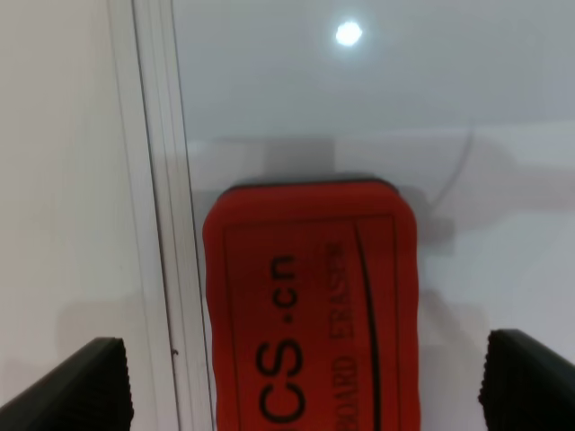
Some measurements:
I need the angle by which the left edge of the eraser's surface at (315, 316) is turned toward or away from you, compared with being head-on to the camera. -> Toward by 4 degrees
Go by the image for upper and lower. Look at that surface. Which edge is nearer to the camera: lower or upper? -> Upper
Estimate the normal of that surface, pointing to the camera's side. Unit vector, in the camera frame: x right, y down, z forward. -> (0.02, 0.17, -0.98)
